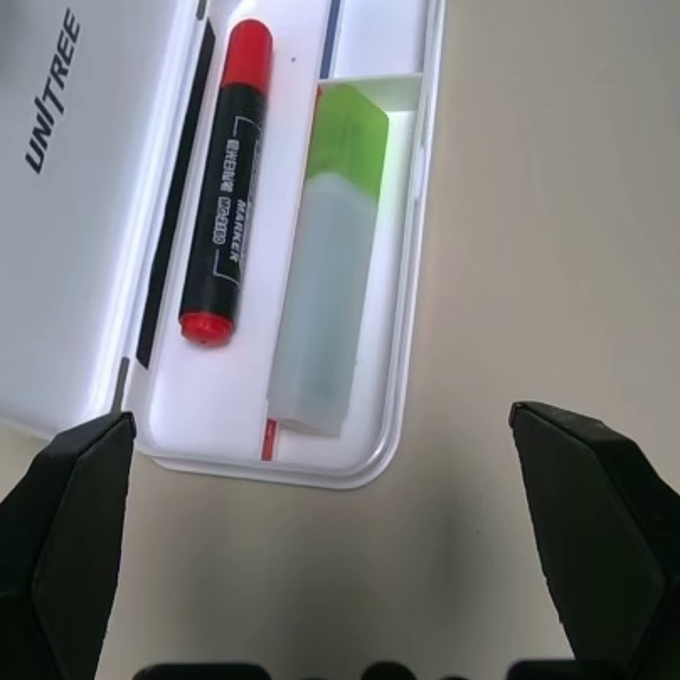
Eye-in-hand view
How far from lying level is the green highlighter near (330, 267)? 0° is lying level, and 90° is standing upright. 3°
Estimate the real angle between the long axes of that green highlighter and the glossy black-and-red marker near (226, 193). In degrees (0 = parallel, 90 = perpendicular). 5°
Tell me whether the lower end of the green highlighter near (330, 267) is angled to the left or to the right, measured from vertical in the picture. To the left
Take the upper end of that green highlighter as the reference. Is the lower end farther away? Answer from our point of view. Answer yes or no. No
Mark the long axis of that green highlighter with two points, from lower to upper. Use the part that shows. (303, 431) and (359, 86)
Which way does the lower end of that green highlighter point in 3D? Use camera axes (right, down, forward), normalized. (-0.14, 0.95, -0.29)
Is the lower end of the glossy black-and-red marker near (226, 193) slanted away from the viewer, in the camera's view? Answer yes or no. No
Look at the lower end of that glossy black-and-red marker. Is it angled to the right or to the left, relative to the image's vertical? To the left
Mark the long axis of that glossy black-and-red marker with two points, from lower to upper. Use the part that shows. (201, 345) and (255, 20)
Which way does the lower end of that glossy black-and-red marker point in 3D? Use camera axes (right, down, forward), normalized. (-0.09, 0.93, -0.37)
